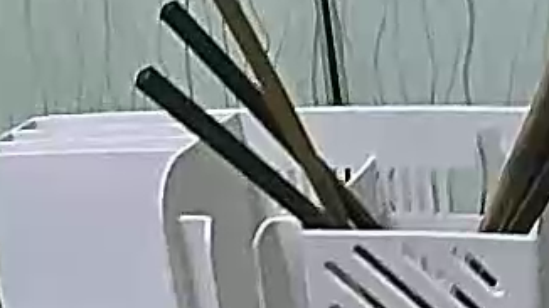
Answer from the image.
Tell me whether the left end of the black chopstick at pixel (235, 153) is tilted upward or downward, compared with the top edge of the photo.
up
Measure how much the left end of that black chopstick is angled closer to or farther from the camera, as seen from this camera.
closer by 24 deg
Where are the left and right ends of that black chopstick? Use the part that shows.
(137, 73) and (331, 234)
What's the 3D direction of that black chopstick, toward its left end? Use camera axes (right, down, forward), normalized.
x=-0.68, y=-0.59, z=-0.43
